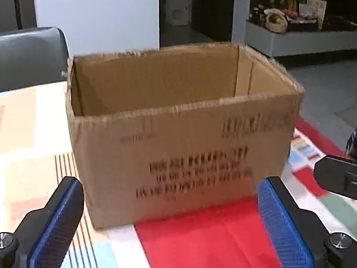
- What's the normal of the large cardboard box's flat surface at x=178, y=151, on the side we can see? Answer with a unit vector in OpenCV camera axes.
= (0.28, 0.58, -0.76)
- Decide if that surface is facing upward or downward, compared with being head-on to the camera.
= downward
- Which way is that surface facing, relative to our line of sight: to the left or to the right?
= to the right
